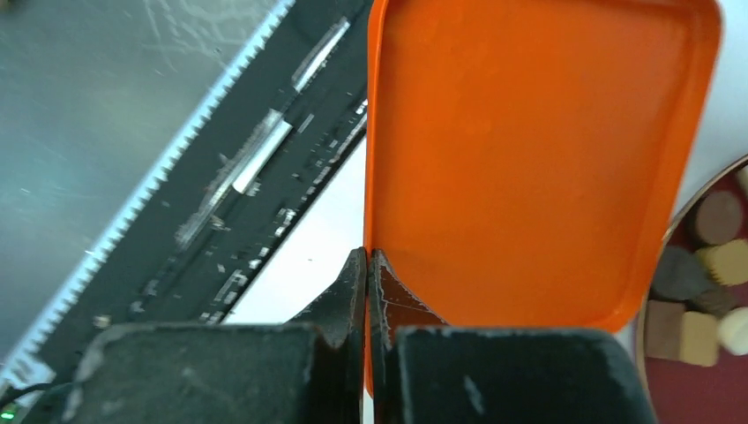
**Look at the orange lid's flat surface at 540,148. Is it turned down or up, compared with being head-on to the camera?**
down

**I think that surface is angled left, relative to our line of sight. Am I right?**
no

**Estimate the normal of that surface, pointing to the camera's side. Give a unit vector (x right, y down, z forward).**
[0.29, 0.32, -0.90]

